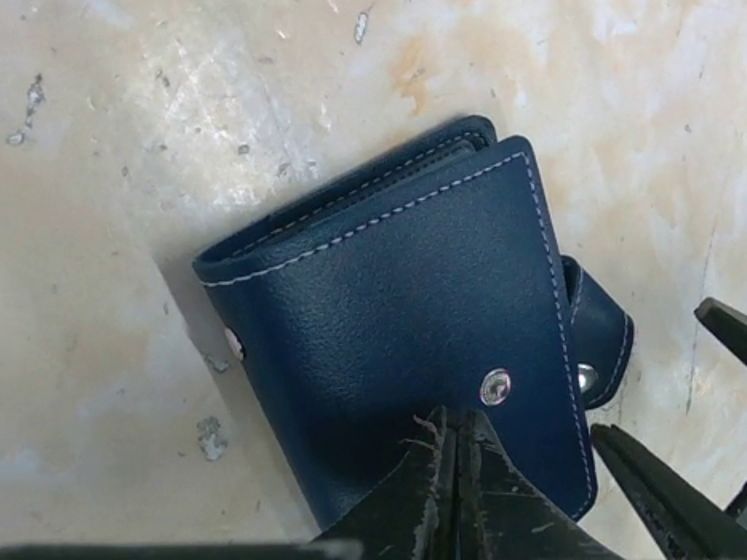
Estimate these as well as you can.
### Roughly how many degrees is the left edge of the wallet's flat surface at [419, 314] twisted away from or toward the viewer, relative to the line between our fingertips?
34 degrees toward the viewer

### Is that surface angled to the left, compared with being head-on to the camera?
no

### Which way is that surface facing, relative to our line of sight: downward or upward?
downward

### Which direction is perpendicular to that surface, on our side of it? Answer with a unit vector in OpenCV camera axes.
x=0.45, y=0.18, z=-0.87

